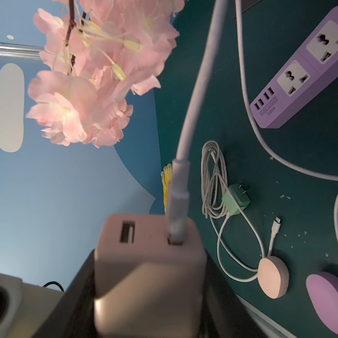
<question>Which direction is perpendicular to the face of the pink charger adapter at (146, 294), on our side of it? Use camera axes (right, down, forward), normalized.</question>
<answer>x=0.14, y=0.23, z=-0.96</answer>
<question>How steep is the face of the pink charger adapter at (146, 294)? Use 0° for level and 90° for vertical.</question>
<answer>72 degrees</answer>
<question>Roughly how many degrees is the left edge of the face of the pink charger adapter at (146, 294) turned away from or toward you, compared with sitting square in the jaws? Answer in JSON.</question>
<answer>{"direction": "toward", "degrees": 2}</answer>
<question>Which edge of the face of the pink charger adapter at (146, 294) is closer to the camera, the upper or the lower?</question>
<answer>upper</answer>
